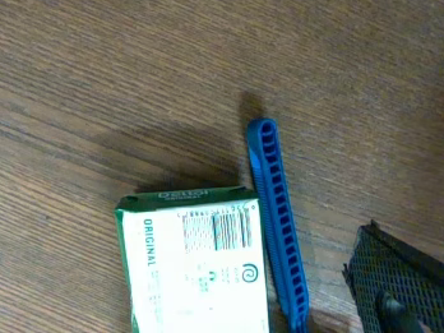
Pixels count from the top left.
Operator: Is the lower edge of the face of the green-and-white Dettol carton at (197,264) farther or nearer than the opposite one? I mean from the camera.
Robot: Farther
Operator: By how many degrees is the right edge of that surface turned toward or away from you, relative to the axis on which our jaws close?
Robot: 2 degrees away from me
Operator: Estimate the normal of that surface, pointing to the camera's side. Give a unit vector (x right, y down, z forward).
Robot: (0.19, 0.14, -0.97)
